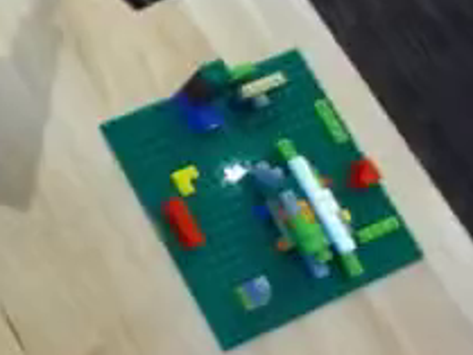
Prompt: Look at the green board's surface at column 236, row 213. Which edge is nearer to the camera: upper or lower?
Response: the lower edge

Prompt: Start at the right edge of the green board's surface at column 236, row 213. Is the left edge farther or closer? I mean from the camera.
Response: closer

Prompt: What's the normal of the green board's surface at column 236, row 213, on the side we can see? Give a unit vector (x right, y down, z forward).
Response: x=0.55, y=-0.39, z=-0.74

